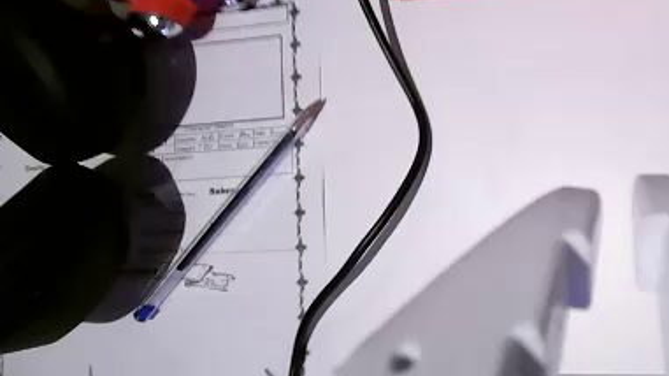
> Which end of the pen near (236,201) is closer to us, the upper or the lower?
Upper
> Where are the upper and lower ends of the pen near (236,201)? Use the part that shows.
(322,99) and (136,320)
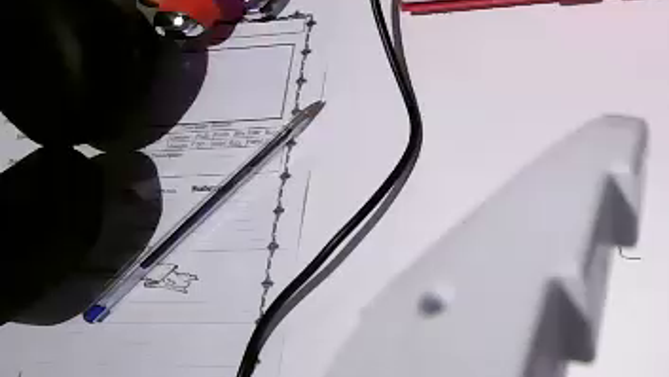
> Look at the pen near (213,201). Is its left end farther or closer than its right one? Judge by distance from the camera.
Farther
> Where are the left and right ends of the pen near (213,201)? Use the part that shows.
(86,320) and (322,102)
